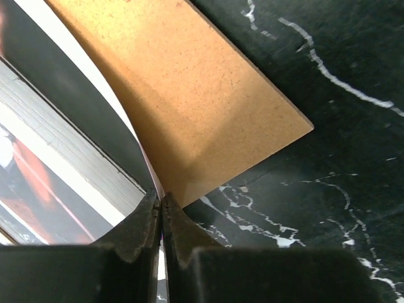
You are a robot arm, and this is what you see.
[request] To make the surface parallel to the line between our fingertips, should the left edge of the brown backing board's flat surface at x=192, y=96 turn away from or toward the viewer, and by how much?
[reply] turn it toward the viewer by 26°
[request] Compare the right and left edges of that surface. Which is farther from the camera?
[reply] left
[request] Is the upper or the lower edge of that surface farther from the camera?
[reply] lower
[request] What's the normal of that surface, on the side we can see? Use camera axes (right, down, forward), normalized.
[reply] (-0.35, 0.54, -0.77)
